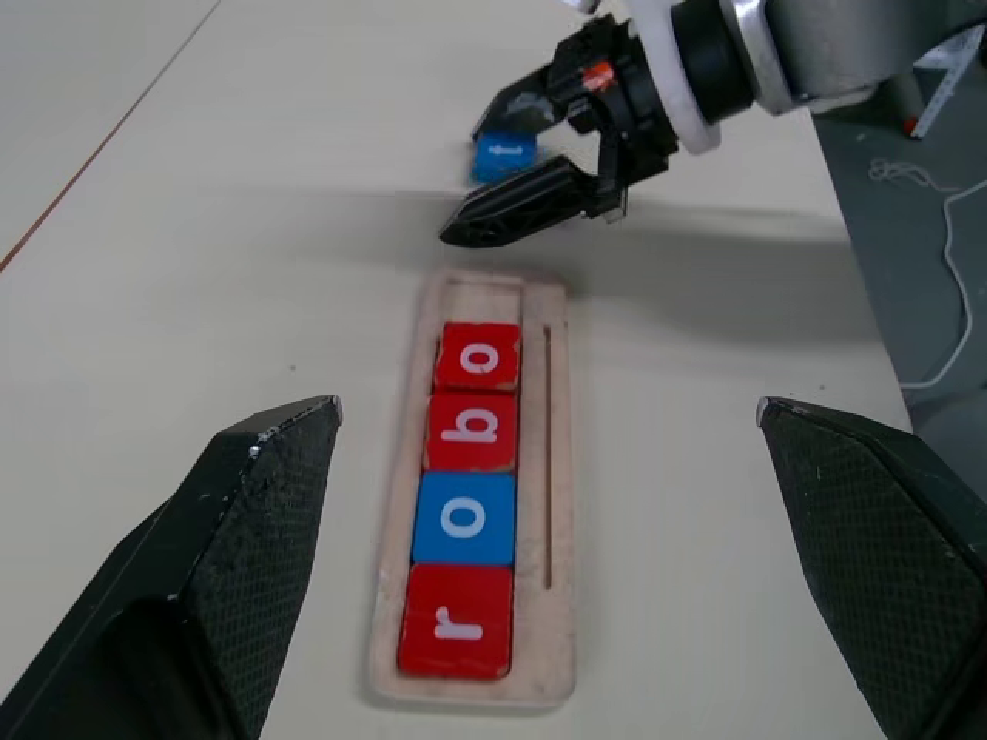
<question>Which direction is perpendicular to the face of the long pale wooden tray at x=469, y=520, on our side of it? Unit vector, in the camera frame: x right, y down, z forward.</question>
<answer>(0.03, -0.57, -0.82)</answer>
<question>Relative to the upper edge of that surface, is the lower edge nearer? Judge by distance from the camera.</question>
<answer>Yes</answer>
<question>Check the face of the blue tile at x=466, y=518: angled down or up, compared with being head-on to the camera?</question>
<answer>Up</answer>
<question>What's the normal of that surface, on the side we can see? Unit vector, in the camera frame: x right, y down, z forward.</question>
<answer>(0.03, -0.58, -0.81)</answer>
